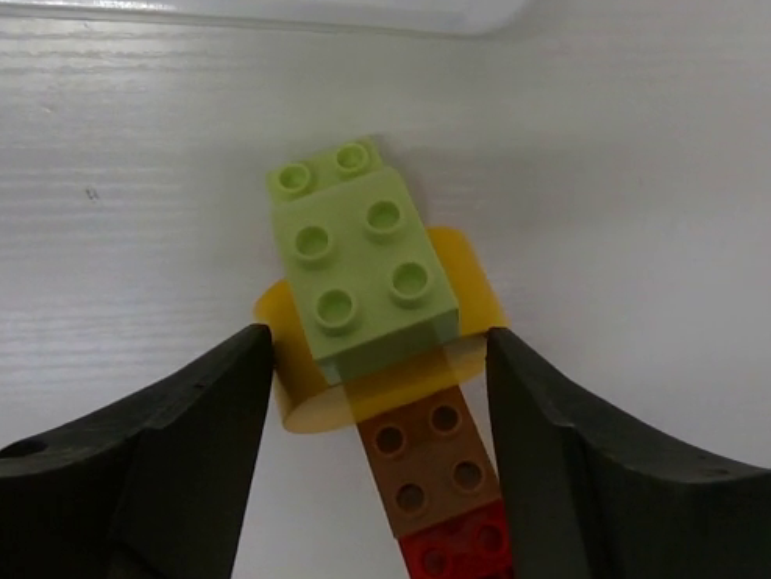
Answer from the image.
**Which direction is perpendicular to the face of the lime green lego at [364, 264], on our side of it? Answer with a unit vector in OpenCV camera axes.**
x=-0.09, y=-0.42, z=-0.90

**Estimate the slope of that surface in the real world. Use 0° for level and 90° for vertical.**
50 degrees

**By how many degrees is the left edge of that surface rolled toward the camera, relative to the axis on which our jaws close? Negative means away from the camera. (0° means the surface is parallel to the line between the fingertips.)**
-3

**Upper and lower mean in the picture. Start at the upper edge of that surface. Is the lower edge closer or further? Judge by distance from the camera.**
Closer

